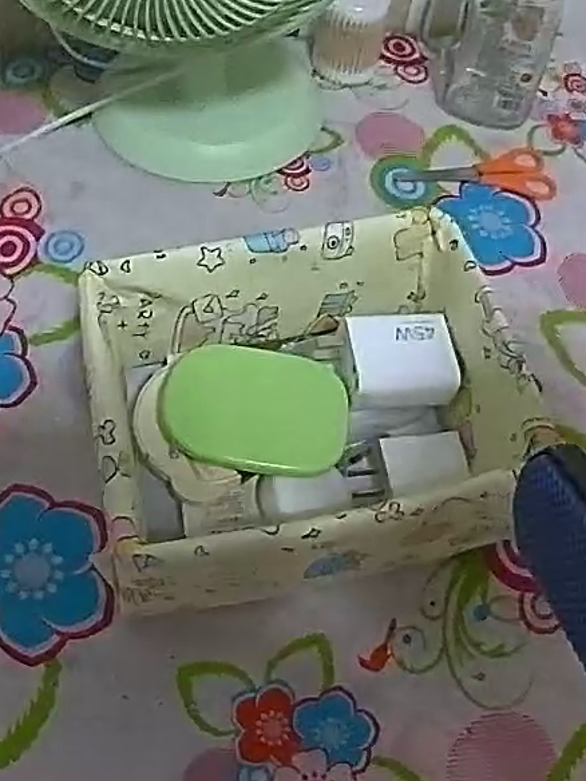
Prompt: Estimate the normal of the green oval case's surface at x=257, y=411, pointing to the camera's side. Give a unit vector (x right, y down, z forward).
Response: [0.17, -0.55, -0.82]

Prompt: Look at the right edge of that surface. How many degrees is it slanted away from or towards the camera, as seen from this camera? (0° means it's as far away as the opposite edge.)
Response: Away by 10 deg

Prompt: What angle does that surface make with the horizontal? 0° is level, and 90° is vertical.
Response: 4 deg

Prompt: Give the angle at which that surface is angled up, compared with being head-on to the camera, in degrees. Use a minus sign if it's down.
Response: 32

